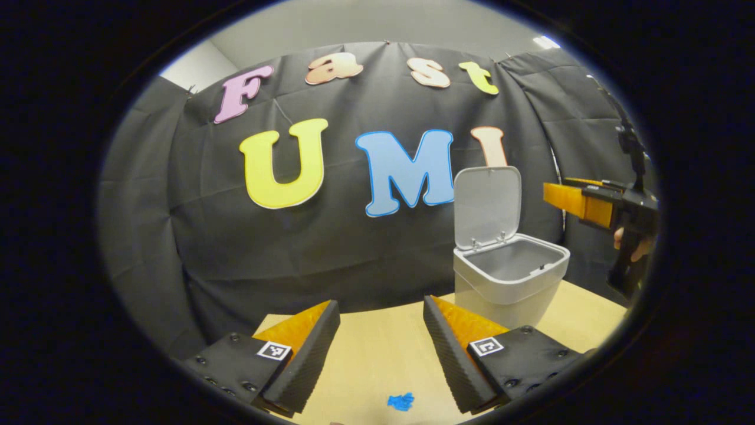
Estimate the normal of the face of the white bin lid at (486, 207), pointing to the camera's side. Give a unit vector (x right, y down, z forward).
(0.12, 0.23, -0.97)
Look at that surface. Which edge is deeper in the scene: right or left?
the right edge
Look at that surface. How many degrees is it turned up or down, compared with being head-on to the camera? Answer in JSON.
{"direction": "down", "degrees": 15}
